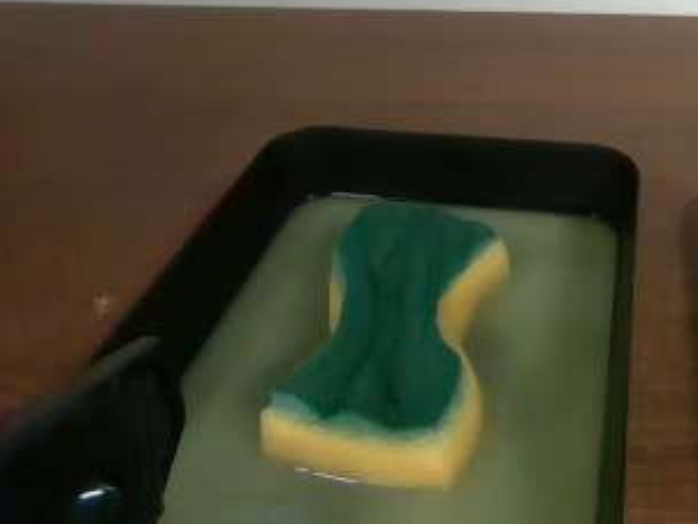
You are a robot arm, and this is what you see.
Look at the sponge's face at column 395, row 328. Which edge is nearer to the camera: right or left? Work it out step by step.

Normal (right, down, forward): [-0.13, -0.73, -0.67]
Result: right

